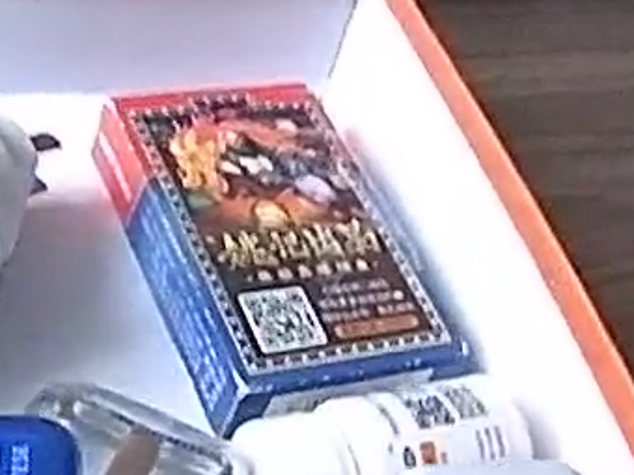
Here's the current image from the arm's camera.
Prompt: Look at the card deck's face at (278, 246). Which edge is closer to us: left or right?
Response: The left edge.

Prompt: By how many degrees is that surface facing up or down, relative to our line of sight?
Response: Up by 44°.

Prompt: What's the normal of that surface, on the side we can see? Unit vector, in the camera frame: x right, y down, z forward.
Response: (0.31, -0.67, -0.68)

